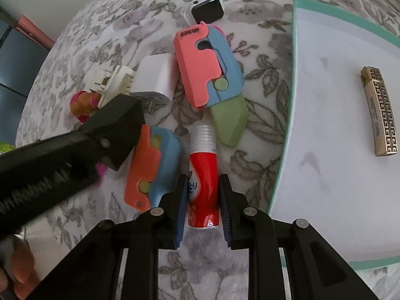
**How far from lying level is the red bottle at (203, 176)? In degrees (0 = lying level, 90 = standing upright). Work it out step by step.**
Ends: upper (201, 123); lower (204, 228)
Axis, lower to upper (right, down, forward): [-0.02, -0.95, 0.32]
Up: [-0.31, -0.17, -0.94]
Result: 8°

